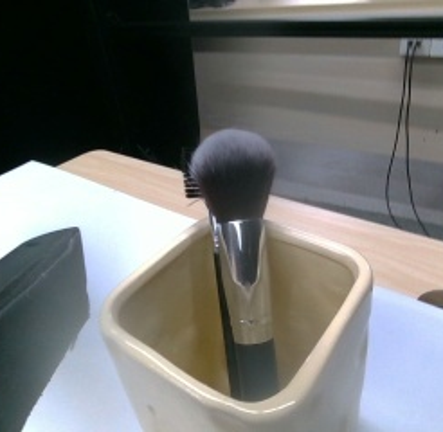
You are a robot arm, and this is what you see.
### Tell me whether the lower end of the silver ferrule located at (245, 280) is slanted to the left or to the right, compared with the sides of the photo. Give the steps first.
Ends: lower (254, 342); upper (237, 220)
Result: to the right

